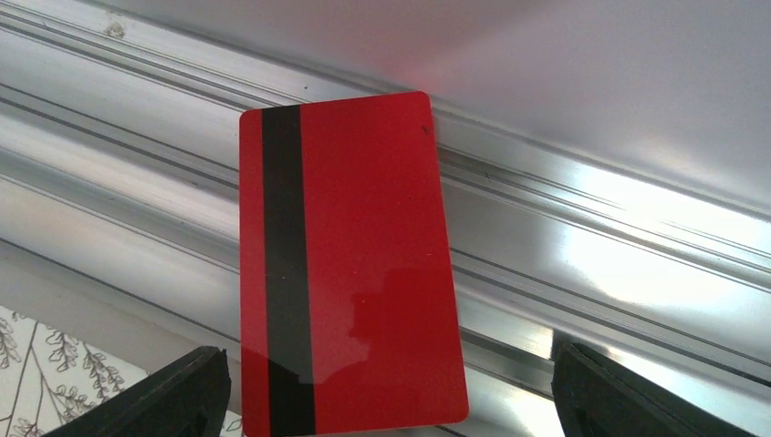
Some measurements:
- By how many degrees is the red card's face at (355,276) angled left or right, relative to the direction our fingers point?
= Left by 1°
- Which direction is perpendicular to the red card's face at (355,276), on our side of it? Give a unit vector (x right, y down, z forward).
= [-0.05, -0.24, -0.97]
